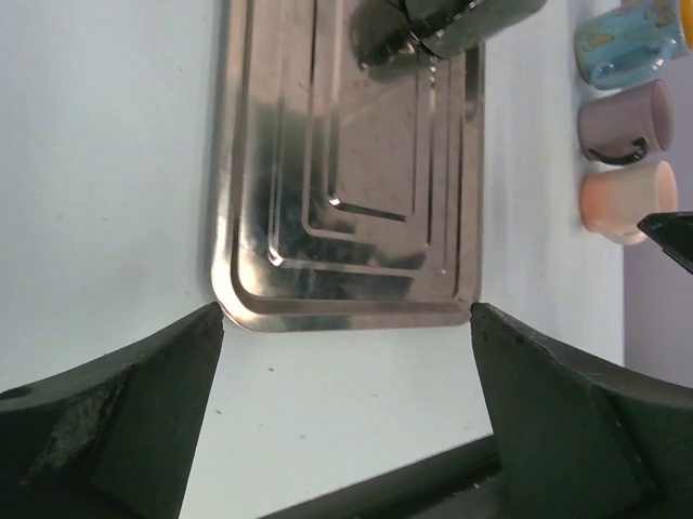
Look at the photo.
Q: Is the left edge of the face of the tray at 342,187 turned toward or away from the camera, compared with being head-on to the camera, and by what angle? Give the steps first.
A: Normal (right, down, forward): x=0.63, y=-0.03, z=-0.77
Result: Toward by 39°
